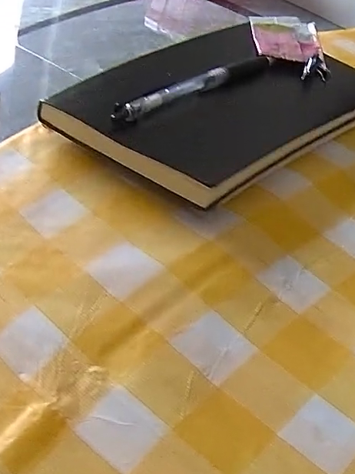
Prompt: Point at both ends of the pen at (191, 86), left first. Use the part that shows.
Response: (111, 118) and (272, 61)

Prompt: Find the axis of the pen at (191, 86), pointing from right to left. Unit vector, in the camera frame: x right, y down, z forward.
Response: x=-0.69, y=0.42, z=-0.59

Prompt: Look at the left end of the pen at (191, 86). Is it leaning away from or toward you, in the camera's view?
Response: toward

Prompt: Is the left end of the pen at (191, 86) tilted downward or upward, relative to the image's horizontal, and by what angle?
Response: down by 20°

